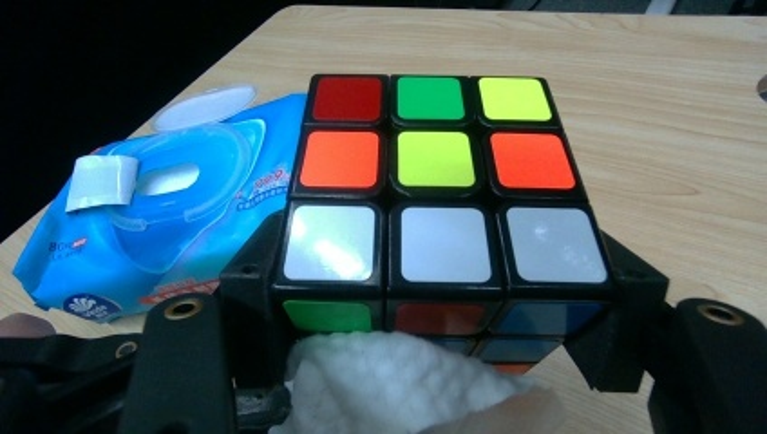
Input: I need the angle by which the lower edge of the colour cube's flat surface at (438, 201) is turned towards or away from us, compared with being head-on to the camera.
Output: 33 deg towards
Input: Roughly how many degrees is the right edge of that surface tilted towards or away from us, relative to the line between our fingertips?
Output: 1 deg towards
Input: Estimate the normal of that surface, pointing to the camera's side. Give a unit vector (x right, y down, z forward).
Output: x=0.00, y=-0.51, z=-0.86
